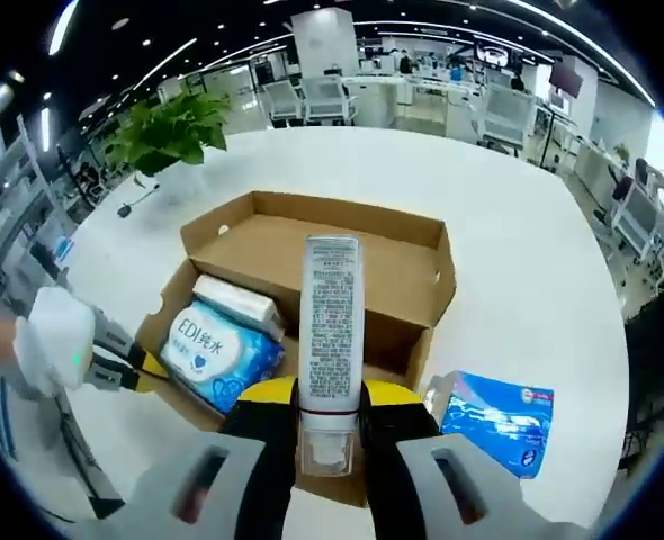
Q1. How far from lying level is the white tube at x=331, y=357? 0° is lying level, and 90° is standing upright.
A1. 31 deg.

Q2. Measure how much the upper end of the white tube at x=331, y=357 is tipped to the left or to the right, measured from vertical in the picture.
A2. 1 deg to the right.

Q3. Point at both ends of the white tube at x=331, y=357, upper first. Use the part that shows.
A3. x=333, y=234 and x=327, y=477

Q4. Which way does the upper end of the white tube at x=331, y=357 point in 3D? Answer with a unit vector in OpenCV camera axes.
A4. (0.01, -0.99, 0.14)

